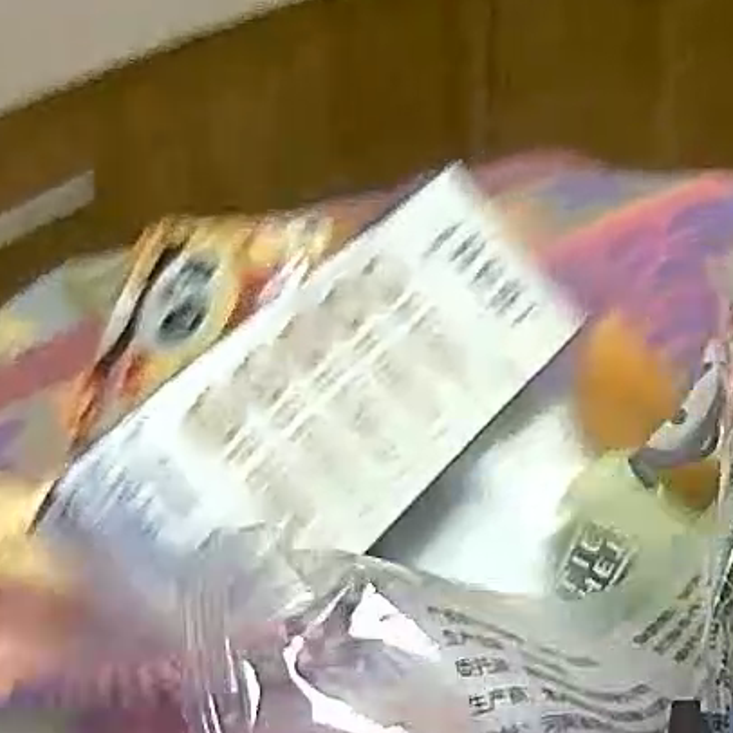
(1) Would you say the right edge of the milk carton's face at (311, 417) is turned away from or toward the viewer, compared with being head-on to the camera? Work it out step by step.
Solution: Normal (right, down, forward): [0.40, -0.44, -0.81]
Result: Away
